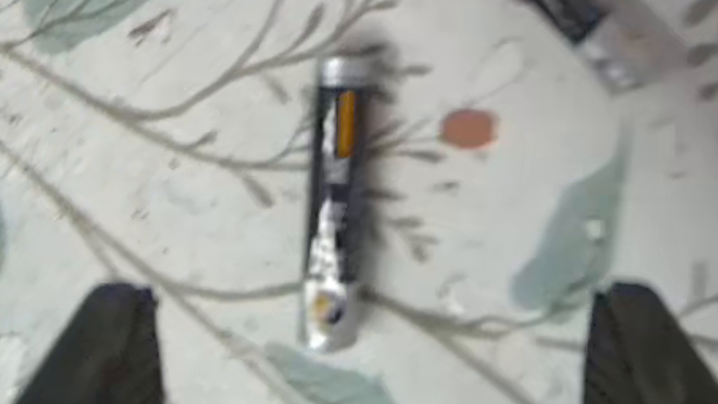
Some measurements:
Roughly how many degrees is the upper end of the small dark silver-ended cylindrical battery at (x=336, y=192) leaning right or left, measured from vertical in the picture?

right by 4 degrees

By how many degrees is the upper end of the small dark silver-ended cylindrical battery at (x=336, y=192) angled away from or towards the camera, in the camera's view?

towards by 18 degrees

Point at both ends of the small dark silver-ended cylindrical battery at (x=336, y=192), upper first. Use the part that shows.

(x=348, y=47) and (x=324, y=352)

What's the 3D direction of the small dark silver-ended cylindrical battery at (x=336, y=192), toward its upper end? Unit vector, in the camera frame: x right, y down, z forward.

x=0.08, y=-0.95, z=-0.31

